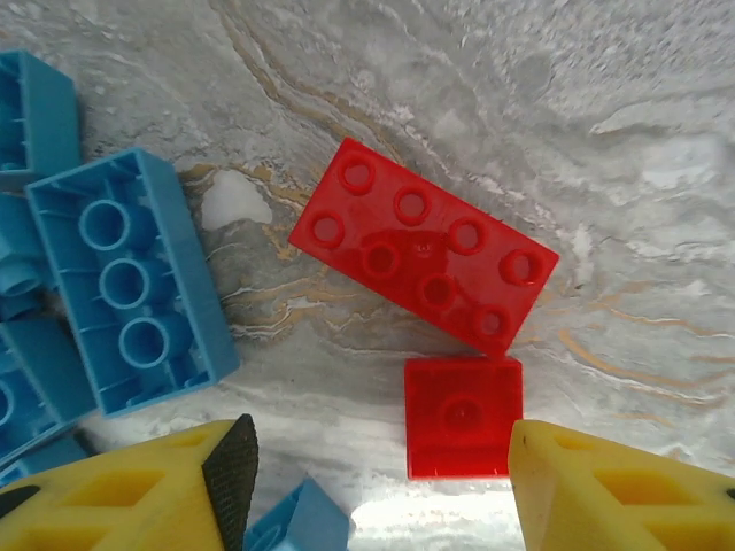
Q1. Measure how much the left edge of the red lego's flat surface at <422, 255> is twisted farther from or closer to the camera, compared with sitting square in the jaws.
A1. Farther by 1 degree.

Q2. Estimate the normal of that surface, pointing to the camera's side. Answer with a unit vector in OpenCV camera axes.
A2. x=-0.05, y=0.04, z=-1.00

